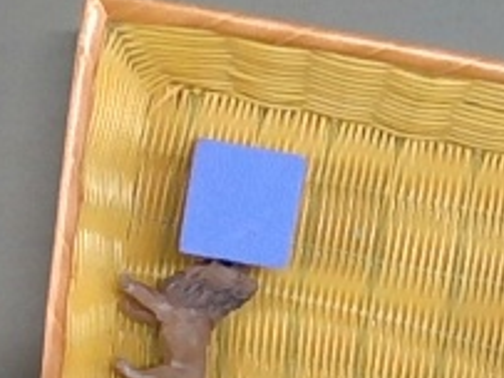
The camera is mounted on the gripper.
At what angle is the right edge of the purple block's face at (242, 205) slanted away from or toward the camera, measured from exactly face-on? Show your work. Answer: Normal (right, down, forward): [0.02, -0.02, -1.00]
Result: 0°.
